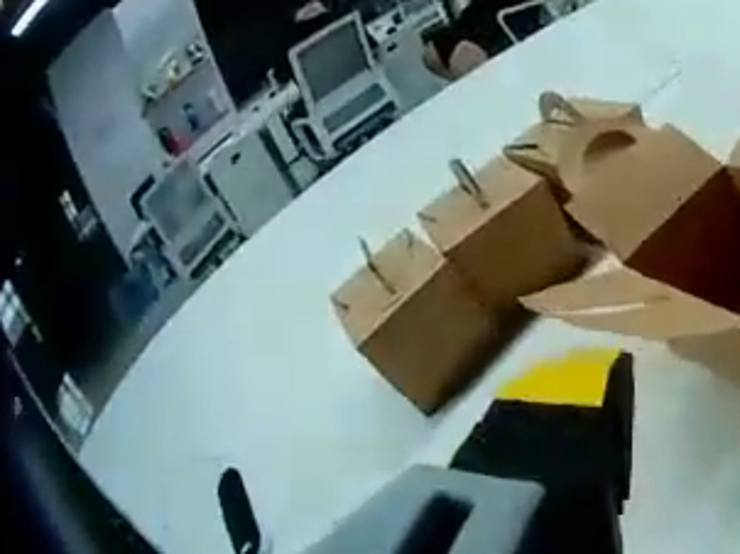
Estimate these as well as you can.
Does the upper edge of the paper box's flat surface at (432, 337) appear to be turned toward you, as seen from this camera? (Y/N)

Y

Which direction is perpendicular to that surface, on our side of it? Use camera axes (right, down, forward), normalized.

[0.26, 0.31, -0.91]

